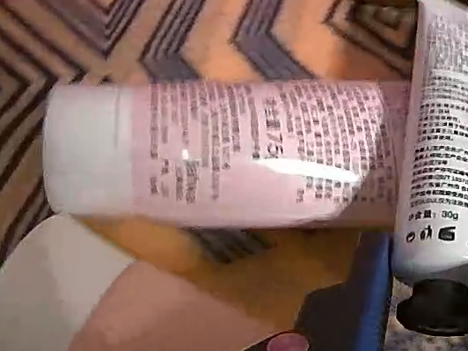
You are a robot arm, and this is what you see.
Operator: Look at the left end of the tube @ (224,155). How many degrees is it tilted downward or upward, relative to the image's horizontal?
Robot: 1° upward
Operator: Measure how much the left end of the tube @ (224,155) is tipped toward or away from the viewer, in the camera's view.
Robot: 8° toward the viewer
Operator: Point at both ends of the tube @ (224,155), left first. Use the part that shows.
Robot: (42,150) and (410,156)
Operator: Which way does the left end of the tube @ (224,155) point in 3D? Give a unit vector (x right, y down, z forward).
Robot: (-0.99, 0.01, -0.13)
